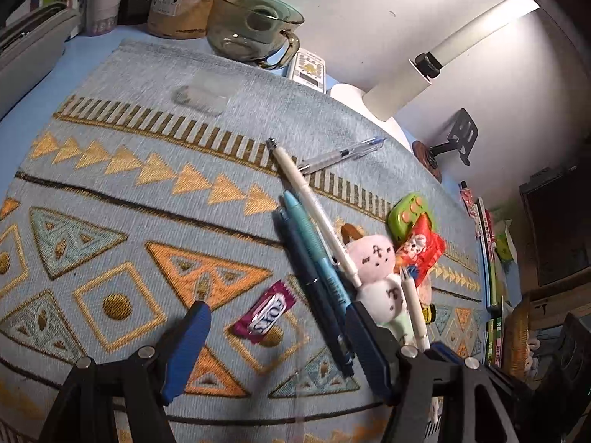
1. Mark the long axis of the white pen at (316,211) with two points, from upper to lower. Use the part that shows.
(269,138) and (358,287)
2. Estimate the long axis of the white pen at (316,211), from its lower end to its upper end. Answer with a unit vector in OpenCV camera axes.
[-0.48, -0.84, 0.24]
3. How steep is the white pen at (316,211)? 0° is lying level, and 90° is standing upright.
8 degrees
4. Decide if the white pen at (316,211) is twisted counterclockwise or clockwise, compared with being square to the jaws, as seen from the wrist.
Counterclockwise
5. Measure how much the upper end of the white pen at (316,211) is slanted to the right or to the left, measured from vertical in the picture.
31 degrees to the left
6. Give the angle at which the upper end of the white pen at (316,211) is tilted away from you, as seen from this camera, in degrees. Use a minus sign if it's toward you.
16
